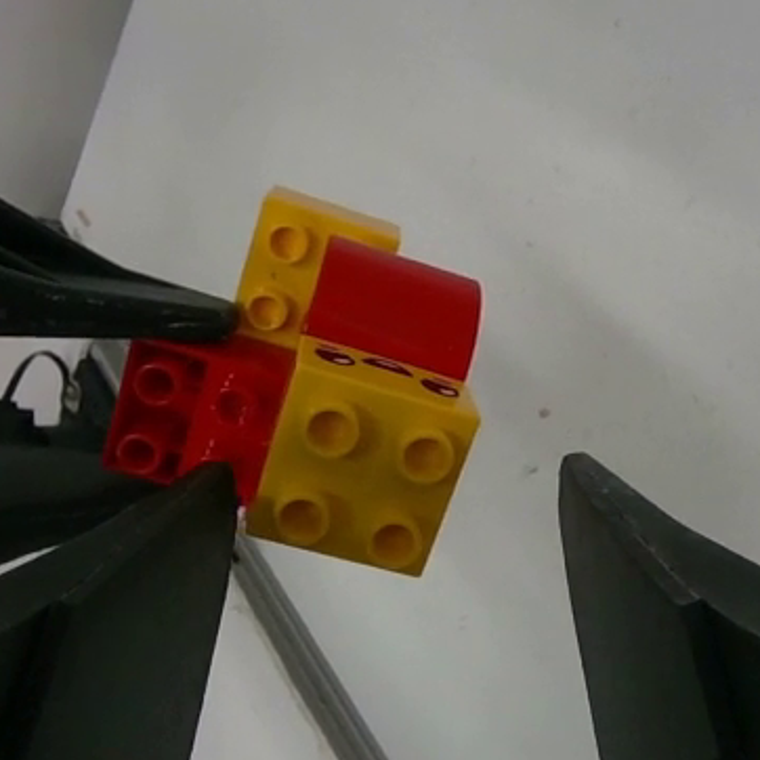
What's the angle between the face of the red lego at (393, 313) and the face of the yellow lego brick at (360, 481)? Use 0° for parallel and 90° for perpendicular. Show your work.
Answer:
Normal (right, down, forward): (0.11, -0.25, -0.96)
Other normal: (0.03, 0.17, -0.98)
Result: 25 deg
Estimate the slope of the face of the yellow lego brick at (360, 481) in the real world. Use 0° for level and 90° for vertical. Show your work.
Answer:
Normal (right, down, forward): (0.03, 0.17, -0.98)
Up: (-0.73, -0.03, -0.68)
Result: 50 deg
